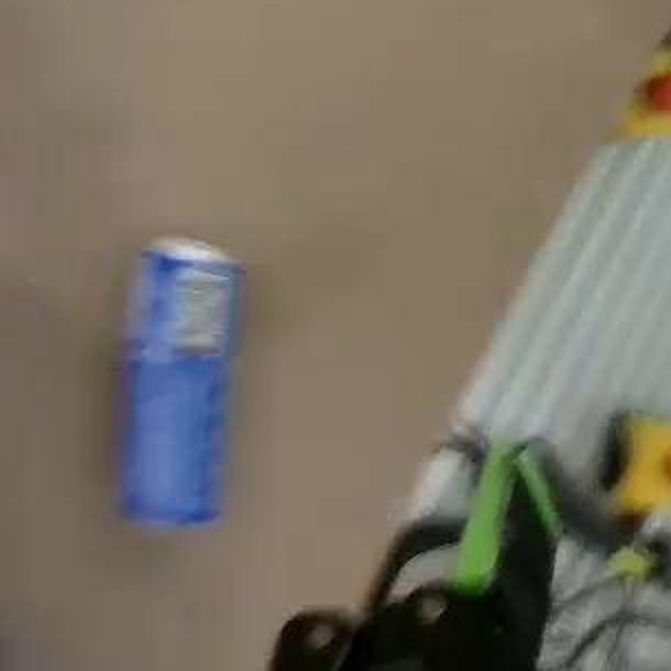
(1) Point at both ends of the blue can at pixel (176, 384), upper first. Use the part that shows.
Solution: (192, 241) and (172, 527)
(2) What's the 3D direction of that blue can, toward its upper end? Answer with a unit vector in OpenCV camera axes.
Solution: x=0.13, y=-0.99, z=-0.09
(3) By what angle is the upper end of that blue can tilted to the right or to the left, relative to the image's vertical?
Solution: 4 degrees to the right.
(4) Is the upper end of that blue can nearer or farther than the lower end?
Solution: Nearer.
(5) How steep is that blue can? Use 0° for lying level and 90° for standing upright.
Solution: 1 degree.
